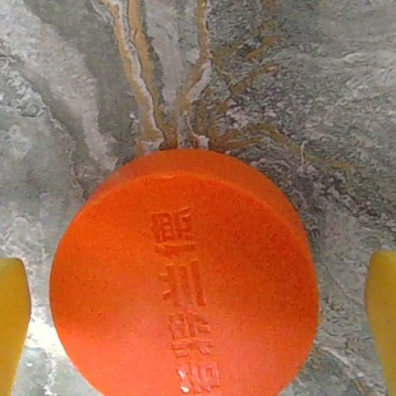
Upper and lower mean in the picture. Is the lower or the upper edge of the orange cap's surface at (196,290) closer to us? Upper
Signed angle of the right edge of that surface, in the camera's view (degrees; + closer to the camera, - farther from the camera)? 5
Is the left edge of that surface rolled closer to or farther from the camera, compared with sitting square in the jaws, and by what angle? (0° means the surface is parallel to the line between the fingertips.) Farther by 5 degrees
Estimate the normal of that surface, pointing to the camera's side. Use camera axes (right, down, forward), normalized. (-0.07, 0.35, -0.94)
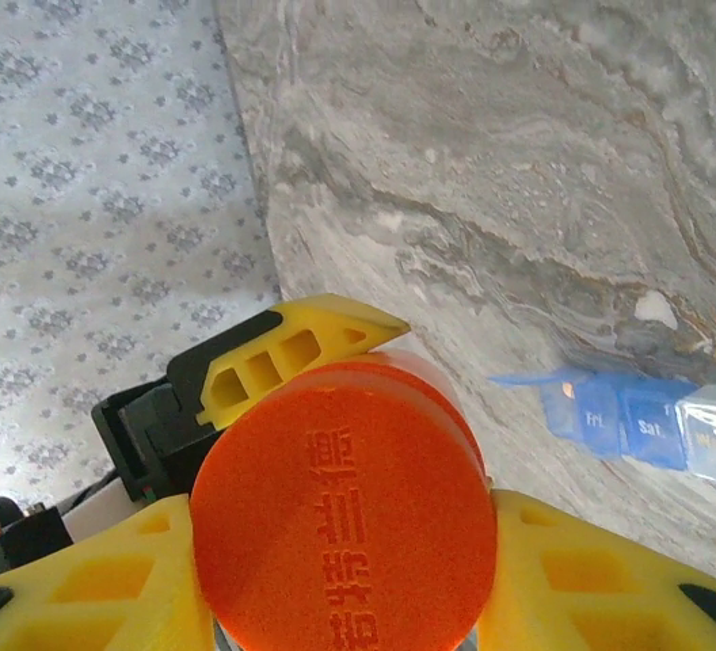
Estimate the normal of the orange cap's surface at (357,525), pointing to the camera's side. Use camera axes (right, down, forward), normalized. (-0.08, 0.04, -1.00)
